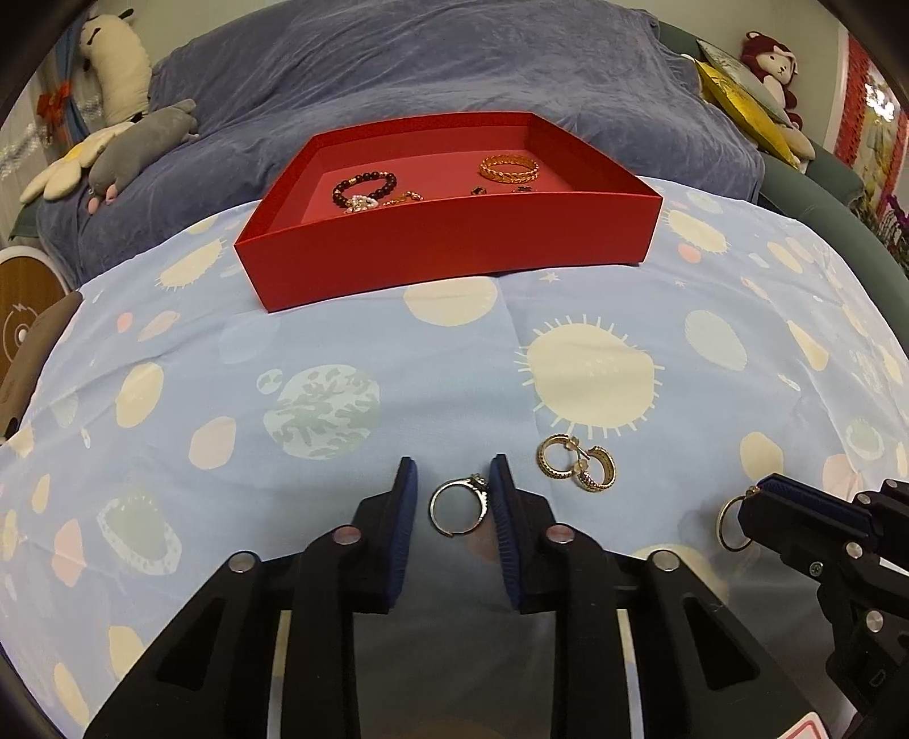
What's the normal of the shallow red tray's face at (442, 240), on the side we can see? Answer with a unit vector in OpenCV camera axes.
[0.16, 0.78, -0.60]
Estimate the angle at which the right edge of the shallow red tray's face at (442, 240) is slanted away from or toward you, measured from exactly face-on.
Away by 9 degrees
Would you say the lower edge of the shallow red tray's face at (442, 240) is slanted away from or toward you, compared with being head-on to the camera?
Away
